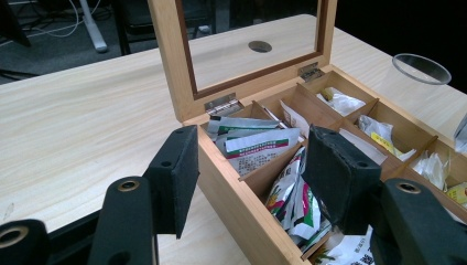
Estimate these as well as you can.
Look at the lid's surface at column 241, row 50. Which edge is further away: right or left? right
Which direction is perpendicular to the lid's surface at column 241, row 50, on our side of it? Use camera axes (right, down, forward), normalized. x=0.56, y=0.27, z=-0.78
